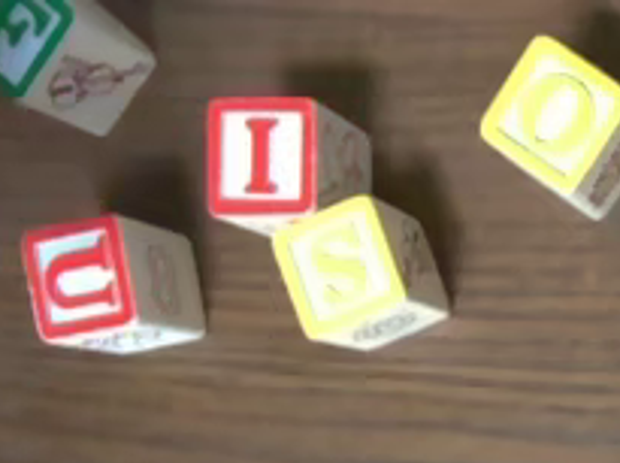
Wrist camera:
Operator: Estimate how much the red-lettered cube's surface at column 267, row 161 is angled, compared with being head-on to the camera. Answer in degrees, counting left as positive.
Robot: 34
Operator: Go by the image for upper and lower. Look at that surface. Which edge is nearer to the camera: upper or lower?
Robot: The lower edge.
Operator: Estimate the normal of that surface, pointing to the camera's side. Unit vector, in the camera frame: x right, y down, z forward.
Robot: [-0.51, -0.18, -0.84]
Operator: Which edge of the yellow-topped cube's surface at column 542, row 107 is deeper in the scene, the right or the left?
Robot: The left edge.
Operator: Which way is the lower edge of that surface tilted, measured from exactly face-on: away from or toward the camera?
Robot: Toward the camera.
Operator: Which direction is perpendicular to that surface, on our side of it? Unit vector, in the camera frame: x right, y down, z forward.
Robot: [-0.50, -0.19, -0.85]
